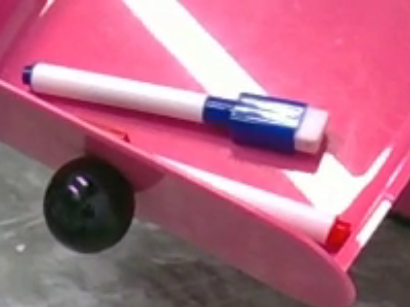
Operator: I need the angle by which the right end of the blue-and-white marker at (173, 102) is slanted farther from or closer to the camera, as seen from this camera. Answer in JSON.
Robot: {"direction": "closer", "degrees": 19}
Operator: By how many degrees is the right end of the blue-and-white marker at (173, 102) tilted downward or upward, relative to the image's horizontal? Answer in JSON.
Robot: {"direction": "down", "degrees": 11}
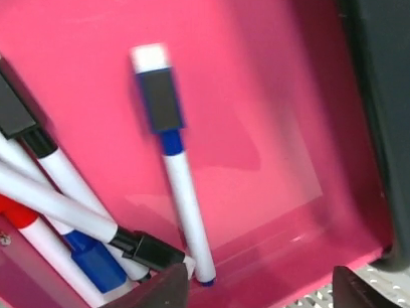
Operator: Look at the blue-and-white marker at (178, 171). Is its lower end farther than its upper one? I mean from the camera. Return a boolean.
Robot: true
